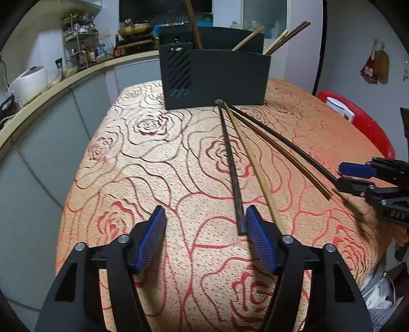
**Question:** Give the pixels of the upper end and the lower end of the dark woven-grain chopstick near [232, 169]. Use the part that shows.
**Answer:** [218, 104] and [242, 234]

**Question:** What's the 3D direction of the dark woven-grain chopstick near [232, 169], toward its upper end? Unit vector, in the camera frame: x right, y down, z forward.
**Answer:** [-0.01, -0.70, 0.71]

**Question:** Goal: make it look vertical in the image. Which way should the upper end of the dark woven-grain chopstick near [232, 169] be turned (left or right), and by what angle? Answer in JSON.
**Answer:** {"turn": "right", "degrees": 10}

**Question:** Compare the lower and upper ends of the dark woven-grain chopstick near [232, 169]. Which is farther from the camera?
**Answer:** The upper end.

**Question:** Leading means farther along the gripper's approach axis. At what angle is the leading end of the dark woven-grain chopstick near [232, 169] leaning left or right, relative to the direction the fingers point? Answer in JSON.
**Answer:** {"direction": "none", "degrees": 0}

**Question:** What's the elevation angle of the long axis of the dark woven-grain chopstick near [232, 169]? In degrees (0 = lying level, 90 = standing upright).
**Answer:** 0 deg.

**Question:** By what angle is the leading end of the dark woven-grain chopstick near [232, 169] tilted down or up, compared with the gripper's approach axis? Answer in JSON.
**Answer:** {"direction": "up", "degrees": 30}

